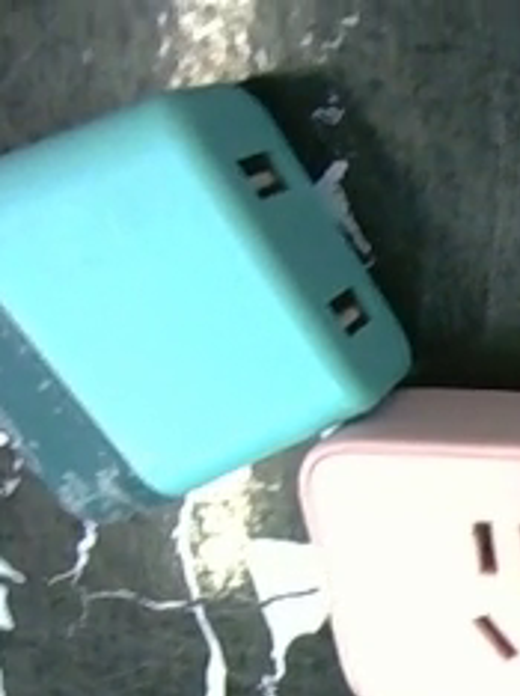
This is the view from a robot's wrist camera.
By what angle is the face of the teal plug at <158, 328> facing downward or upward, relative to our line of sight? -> 17 degrees down
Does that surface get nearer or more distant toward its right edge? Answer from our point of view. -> nearer
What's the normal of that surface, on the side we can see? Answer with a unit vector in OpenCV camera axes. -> [-0.34, 0.27, -0.90]
